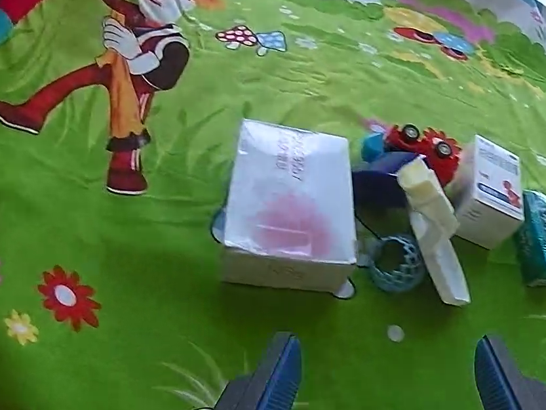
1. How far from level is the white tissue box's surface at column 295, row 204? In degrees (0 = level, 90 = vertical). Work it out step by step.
Normal (right, down, forward): [0.18, -0.56, -0.81]
Up: [0.17, -0.55, -0.82]
Result: 1°.
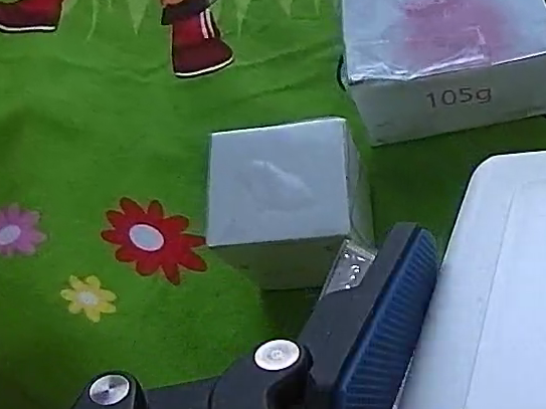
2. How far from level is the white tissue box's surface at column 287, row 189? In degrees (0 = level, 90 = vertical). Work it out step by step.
Normal (right, down, forward): [-0.31, -0.36, -0.88]
Up: [-0.30, -0.40, -0.86]
Result: 2°.
